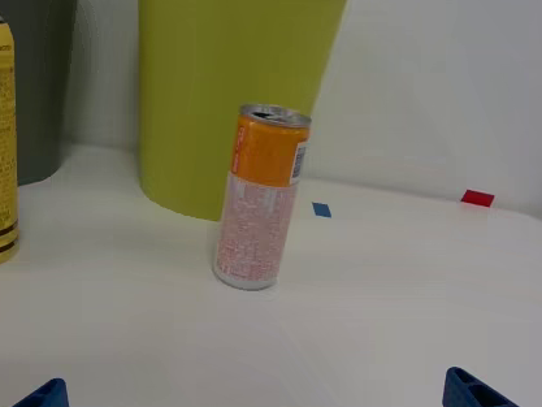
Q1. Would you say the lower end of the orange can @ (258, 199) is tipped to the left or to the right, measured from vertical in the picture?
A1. Left

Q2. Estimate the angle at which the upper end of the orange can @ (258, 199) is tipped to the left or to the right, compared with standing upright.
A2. Left by 1 degree

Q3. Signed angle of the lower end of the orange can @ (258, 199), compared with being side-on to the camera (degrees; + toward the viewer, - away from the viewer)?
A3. -24

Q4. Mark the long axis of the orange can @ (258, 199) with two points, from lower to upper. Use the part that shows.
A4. (242, 289) and (275, 106)

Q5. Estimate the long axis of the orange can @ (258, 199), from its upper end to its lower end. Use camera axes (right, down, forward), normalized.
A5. [-0.17, 0.90, 0.39]

